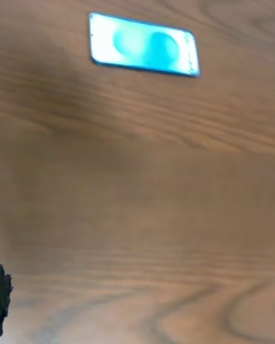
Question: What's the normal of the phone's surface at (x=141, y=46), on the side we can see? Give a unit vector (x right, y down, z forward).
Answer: (0.32, -0.23, -0.92)

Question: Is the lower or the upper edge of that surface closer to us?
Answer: the lower edge

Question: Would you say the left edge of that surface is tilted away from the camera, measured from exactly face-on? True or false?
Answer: false

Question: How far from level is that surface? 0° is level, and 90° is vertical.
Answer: 2°

